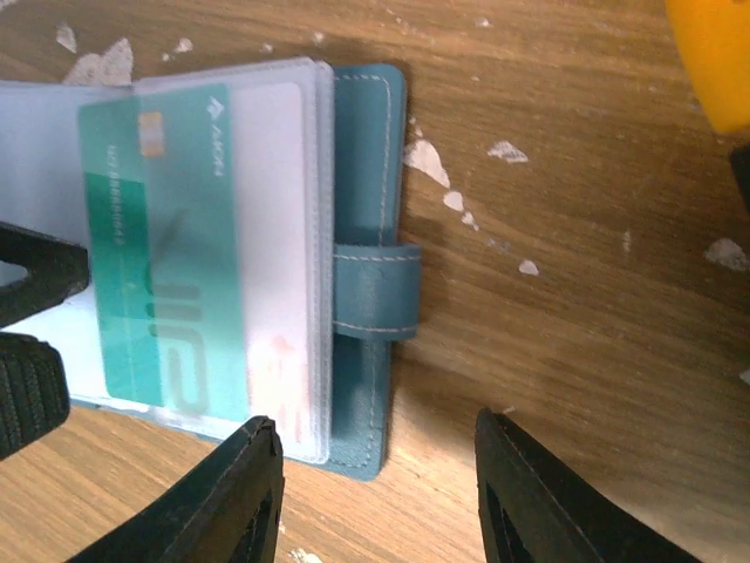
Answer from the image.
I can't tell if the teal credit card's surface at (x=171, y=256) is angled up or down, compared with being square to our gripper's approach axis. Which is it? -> up
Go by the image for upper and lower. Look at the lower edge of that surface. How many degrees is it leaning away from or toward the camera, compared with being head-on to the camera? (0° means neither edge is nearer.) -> away by 8 deg
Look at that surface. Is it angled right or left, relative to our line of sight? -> left
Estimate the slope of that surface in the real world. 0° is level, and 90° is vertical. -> 4 deg
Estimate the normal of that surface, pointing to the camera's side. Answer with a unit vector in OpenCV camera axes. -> x=-0.40, y=0.13, z=-0.91
